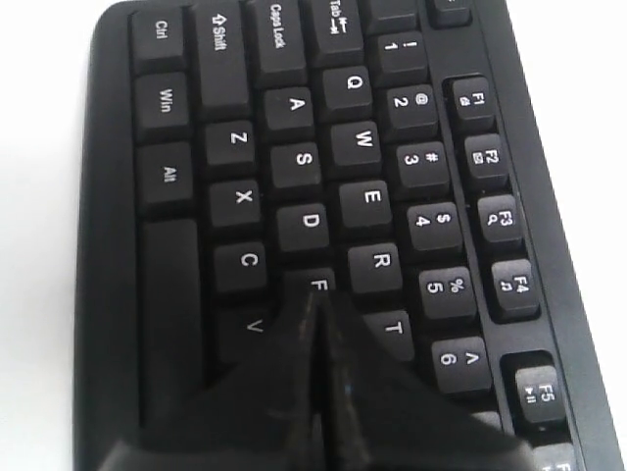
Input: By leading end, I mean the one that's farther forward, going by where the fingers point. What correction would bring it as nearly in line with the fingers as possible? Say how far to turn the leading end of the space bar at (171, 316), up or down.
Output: turn it down by 55 degrees
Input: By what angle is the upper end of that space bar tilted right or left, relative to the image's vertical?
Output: left by 2 degrees
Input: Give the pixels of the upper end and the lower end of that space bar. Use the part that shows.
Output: (168, 220) and (174, 420)
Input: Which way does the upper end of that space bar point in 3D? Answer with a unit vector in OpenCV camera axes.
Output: x=-0.11, y=-0.97, z=0.20
